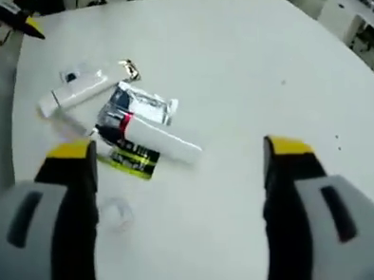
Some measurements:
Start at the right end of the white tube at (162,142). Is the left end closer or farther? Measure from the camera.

Closer.

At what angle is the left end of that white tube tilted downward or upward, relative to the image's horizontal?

23° up.

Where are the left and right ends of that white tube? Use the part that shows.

(125,125) and (199,157)

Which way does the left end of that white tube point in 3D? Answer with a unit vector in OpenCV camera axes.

(-0.89, -0.38, -0.27)

